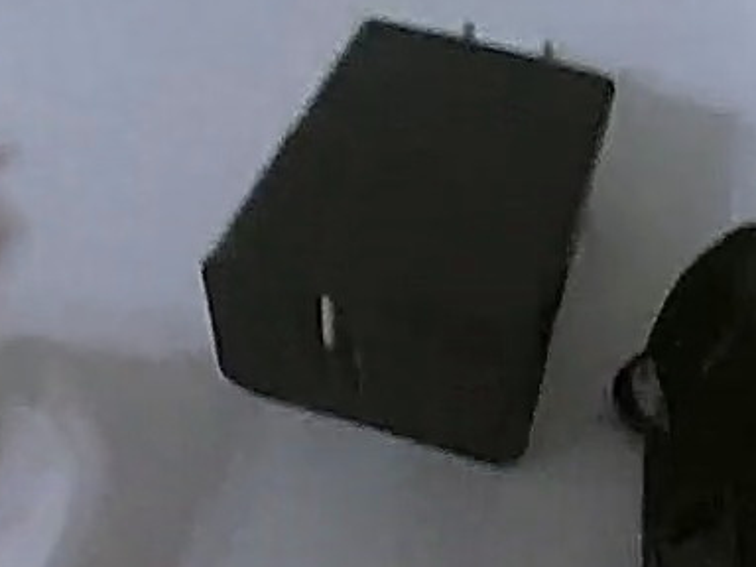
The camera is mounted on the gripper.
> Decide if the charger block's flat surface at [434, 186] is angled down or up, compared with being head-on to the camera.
Up.
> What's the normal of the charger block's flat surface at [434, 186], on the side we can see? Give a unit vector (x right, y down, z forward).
(0.00, -0.61, -0.79)
